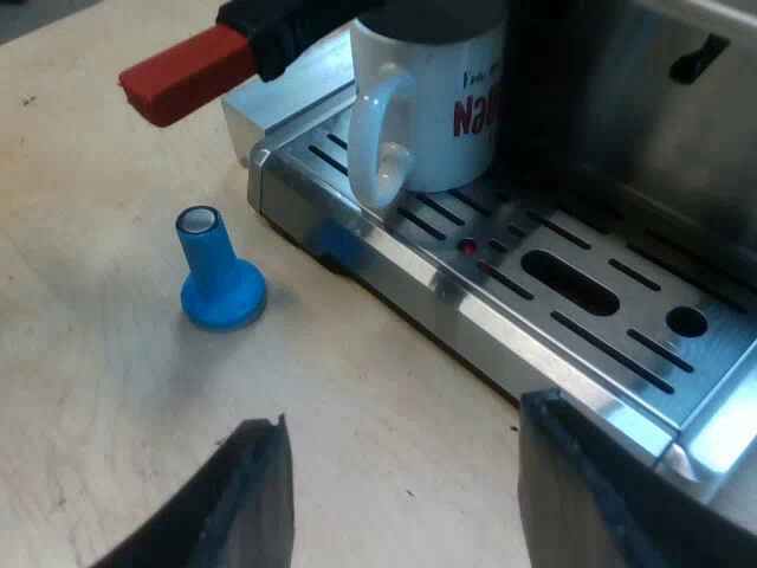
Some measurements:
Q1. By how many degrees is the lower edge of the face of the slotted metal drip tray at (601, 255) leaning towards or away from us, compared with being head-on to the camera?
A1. 43° towards.

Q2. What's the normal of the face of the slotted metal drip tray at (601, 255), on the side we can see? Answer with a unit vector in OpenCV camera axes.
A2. (-0.08, -0.65, -0.76)

